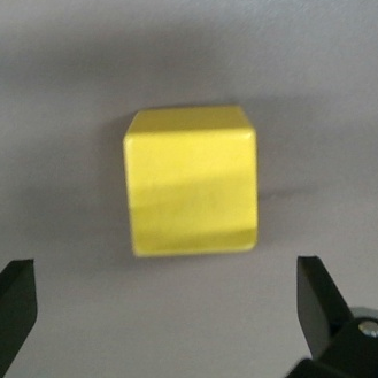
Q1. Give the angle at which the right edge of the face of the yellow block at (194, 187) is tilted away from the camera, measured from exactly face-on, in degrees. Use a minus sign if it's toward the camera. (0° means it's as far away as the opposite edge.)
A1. 0

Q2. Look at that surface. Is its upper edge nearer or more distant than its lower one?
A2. Nearer.

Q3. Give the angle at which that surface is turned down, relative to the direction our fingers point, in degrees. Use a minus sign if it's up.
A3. 1

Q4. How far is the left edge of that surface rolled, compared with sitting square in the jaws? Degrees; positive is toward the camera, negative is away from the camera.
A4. 0

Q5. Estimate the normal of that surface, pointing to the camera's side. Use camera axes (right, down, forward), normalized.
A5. x=-0.01, y=0.32, z=-0.95

